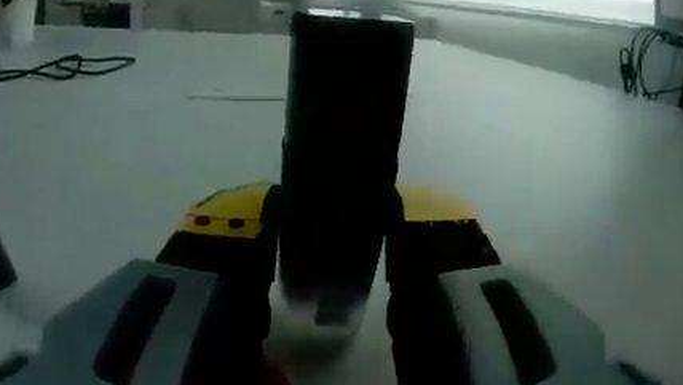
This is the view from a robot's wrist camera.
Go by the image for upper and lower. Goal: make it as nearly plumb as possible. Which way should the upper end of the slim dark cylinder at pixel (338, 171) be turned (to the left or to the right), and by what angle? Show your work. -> Ends: upper (349, 16); lower (322, 322)
Axis, lower to upper (right, down, forward): [0.08, -0.87, -0.49]
Up: [0.08, -0.83, -0.55]
Result: 0°.
